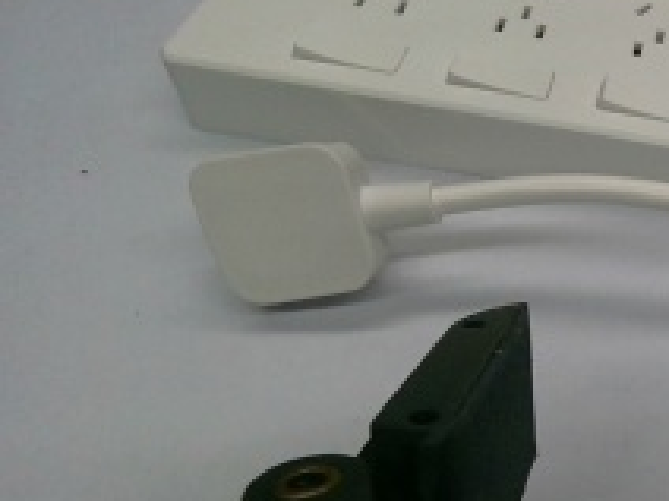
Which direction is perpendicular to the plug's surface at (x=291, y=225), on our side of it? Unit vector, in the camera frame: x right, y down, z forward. x=-0.25, y=0.30, z=-0.92
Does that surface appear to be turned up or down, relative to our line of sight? Down
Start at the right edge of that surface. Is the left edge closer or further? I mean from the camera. Further
